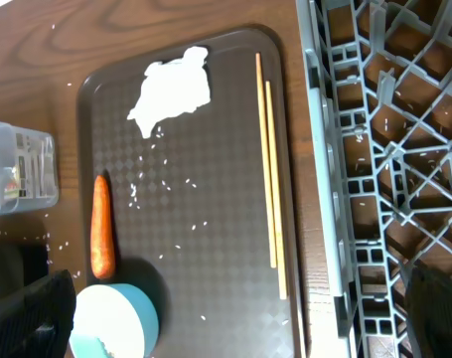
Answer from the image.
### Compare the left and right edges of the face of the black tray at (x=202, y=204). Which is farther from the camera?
The left edge

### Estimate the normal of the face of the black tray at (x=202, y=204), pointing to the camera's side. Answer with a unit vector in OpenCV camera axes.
(-0.42, -0.02, -0.91)

